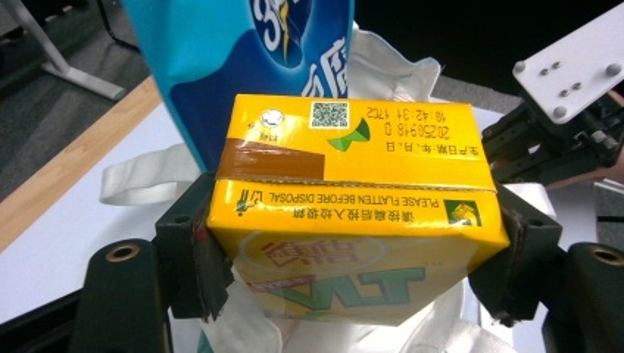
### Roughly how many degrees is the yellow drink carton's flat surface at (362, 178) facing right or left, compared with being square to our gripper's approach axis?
0°

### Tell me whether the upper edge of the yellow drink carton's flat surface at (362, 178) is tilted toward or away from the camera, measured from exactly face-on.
away

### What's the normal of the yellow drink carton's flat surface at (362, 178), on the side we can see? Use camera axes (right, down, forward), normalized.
[0.00, -0.46, -0.89]

